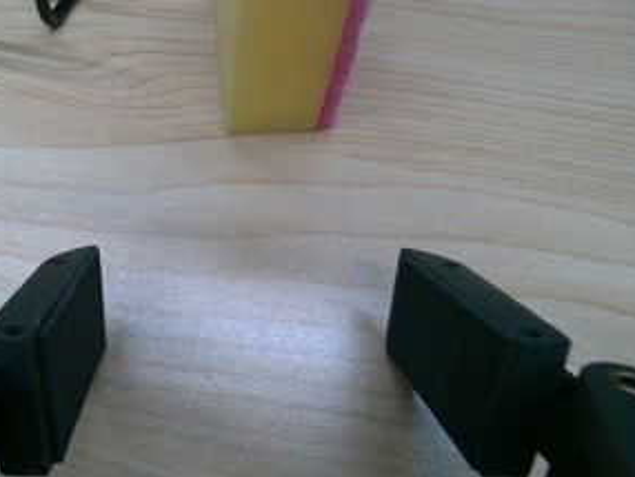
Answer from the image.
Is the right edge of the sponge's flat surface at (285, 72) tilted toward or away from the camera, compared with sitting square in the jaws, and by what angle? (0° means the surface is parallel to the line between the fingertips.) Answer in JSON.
{"direction": "away", "degrees": 2}
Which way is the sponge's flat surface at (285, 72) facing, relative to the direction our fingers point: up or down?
Down.
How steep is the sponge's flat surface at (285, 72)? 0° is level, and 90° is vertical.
90 deg.
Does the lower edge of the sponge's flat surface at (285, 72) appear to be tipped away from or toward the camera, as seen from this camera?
Away.
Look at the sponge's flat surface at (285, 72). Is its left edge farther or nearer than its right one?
Nearer.
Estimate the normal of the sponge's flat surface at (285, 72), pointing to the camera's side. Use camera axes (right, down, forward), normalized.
[0.14, 0.85, -0.51]
